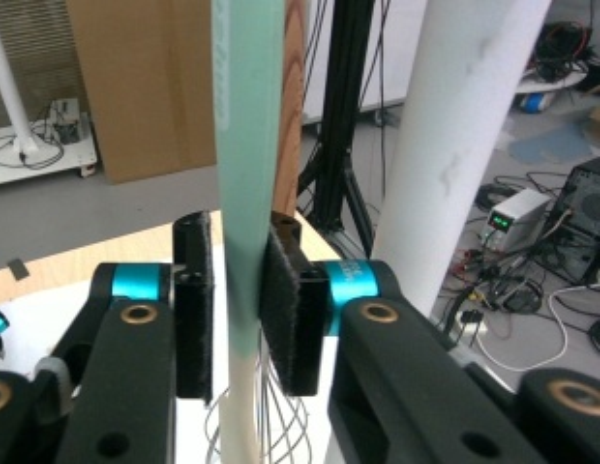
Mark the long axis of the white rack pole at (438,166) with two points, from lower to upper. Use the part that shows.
(395,305) and (488,0)

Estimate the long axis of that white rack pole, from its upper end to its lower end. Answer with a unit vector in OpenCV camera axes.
[-0.06, 0.78, 0.62]

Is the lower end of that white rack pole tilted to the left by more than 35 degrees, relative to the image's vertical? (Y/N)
N

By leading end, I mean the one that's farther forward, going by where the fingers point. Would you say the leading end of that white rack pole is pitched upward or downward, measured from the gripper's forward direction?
Downward

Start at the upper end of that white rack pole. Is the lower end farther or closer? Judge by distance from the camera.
Farther

